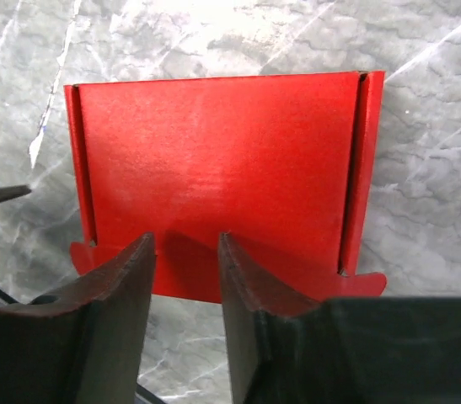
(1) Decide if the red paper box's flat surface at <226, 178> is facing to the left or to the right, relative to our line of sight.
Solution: left
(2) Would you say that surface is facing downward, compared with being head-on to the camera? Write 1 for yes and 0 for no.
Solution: 1
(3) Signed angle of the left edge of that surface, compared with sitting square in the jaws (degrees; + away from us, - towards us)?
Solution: 15
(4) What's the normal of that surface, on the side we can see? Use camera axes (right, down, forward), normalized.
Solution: [-0.17, 0.31, -0.94]
